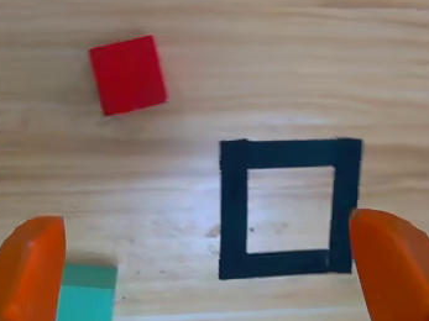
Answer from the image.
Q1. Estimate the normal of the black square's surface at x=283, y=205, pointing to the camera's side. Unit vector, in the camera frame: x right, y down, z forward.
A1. x=0.14, y=0.14, z=-0.98

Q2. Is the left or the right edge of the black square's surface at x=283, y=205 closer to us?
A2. Left.

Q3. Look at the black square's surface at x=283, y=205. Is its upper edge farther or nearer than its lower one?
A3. Nearer.

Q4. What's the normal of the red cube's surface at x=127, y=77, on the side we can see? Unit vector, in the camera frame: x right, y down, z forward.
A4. x=0.12, y=0.14, z=-0.98

